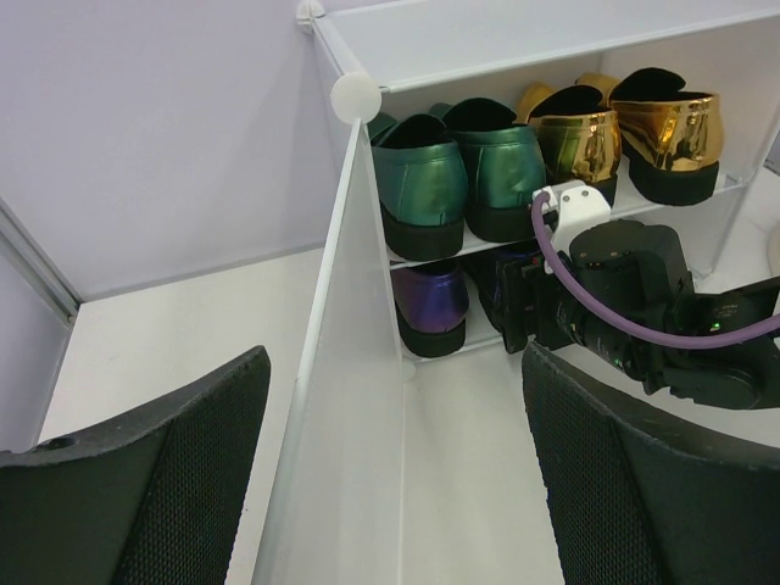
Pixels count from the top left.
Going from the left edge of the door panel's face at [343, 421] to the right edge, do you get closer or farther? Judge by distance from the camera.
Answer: farther
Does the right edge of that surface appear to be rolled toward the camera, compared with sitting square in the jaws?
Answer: nope
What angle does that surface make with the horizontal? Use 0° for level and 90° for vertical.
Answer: 90°
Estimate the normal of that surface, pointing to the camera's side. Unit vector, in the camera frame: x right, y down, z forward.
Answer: (0.99, -0.06, -0.10)
